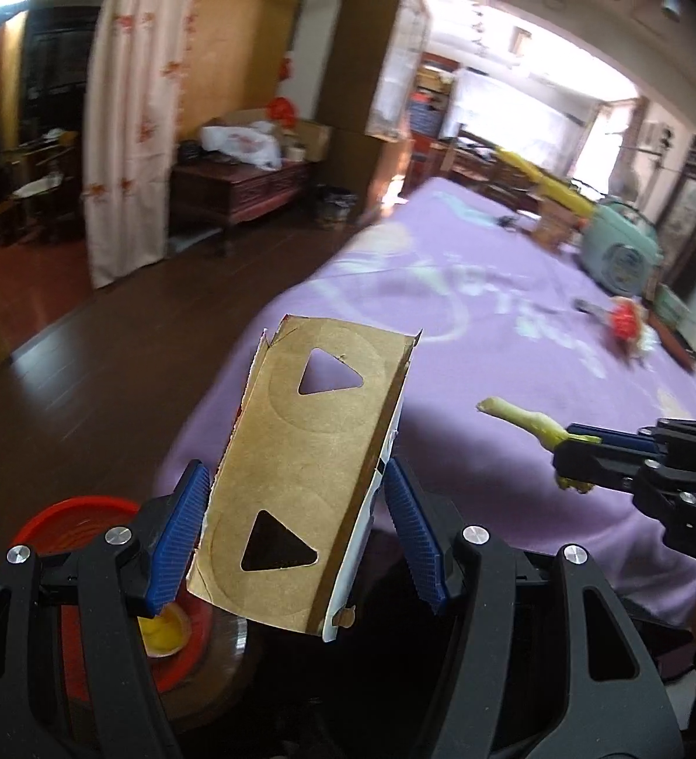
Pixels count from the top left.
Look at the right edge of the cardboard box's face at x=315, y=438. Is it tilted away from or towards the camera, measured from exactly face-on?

towards the camera

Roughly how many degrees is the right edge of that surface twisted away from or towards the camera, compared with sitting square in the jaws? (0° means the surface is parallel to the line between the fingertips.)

towards the camera by 15°

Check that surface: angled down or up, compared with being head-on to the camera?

up

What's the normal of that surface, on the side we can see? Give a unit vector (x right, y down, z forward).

(-0.13, -0.50, -0.85)

